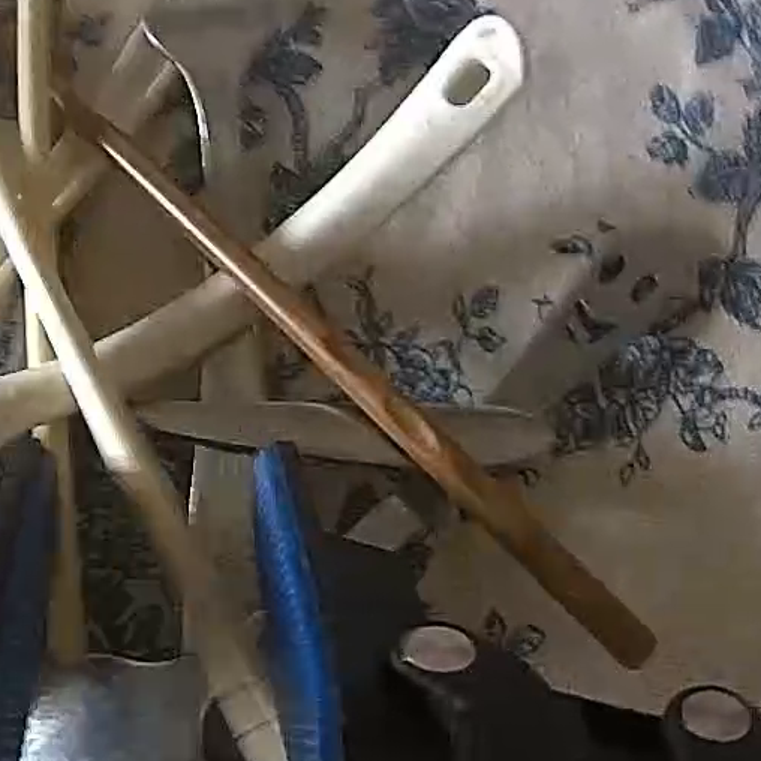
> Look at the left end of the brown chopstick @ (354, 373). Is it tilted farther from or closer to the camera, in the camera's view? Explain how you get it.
Ends: left (54, 88); right (646, 659)
Axis, right to left (right, down, forward): (-0.69, -0.65, 0.31)
Result: farther
